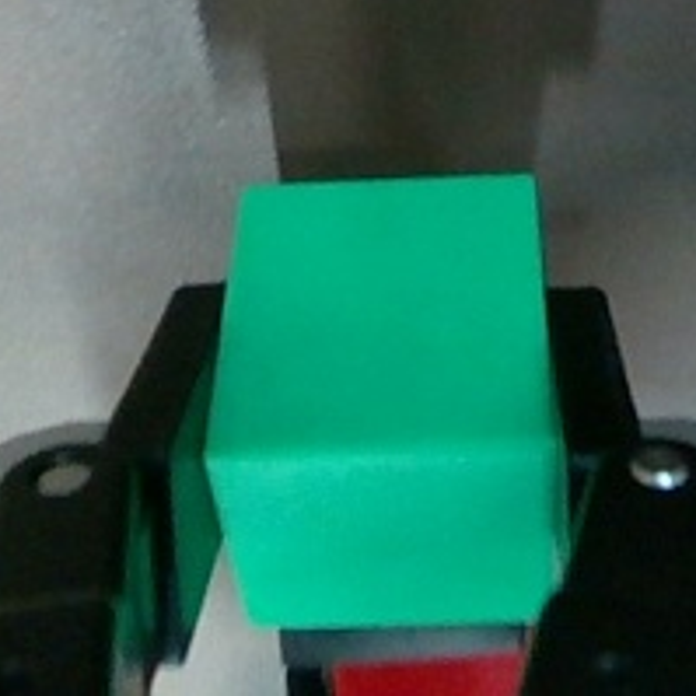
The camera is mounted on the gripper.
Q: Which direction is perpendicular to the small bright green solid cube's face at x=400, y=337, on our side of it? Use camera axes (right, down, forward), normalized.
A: x=-0.06, y=-0.63, z=-0.78
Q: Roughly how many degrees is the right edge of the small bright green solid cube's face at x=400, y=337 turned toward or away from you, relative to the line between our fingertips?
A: 1 deg away
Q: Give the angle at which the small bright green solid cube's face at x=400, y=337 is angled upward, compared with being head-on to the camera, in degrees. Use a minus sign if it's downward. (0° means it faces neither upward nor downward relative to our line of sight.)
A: 39
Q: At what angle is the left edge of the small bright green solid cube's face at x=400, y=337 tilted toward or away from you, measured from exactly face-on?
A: 2 deg away
